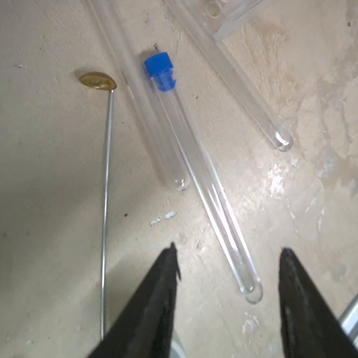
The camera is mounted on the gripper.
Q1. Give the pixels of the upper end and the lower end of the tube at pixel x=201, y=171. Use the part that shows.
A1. x=151, y=56 and x=258, y=301

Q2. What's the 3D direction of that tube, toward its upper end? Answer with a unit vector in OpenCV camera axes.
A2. x=-0.43, y=-0.88, z=-0.21

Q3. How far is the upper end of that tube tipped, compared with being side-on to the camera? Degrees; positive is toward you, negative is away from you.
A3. 15

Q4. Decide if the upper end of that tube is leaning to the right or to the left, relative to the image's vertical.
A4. Left

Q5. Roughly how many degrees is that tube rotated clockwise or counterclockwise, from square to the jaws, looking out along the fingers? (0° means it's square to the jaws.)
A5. CCW by 26°

